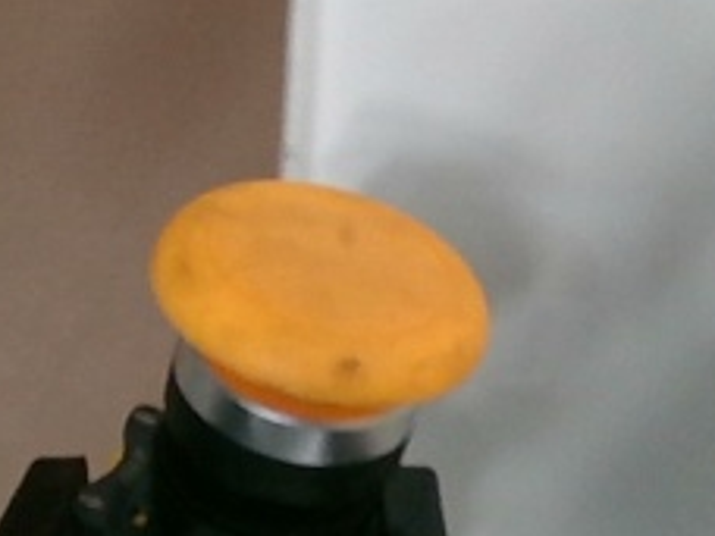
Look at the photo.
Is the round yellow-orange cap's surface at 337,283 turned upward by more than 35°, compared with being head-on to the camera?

Yep

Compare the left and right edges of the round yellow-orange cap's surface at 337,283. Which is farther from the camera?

Right

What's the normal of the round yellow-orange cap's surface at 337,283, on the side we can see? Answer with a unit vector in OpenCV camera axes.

(0.23, -0.78, -0.58)

